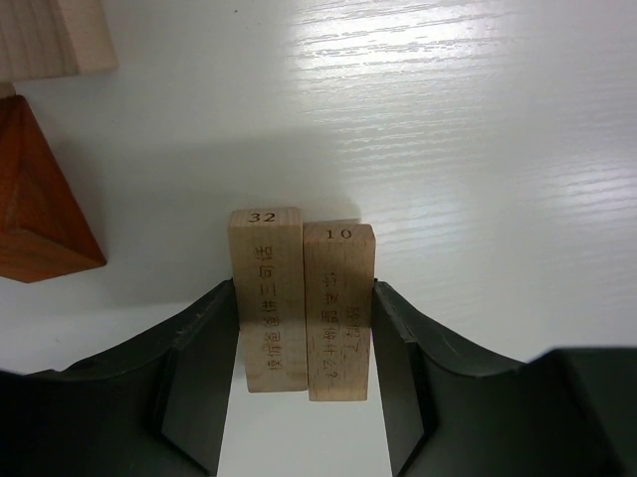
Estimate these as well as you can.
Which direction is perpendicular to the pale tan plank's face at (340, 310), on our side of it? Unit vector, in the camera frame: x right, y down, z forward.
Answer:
[0.05, 0.44, -0.90]
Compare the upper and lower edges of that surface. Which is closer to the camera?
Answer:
The upper edge
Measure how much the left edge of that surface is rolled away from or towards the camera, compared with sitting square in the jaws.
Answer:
3 degrees towards the camera
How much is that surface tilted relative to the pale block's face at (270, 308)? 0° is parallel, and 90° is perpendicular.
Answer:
2 degrees
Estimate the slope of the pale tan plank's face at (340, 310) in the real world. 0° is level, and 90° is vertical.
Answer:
6 degrees
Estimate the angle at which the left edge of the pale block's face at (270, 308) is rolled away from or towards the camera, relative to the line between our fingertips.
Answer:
5 degrees towards the camera
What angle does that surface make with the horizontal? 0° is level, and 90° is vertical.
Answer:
4 degrees
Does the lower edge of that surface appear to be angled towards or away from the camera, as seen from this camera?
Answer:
Away from the camera
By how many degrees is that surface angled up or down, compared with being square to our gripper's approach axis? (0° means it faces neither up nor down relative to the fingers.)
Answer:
24 degrees up
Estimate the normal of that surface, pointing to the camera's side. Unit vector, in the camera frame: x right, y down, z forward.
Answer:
[0.09, 0.44, -0.89]
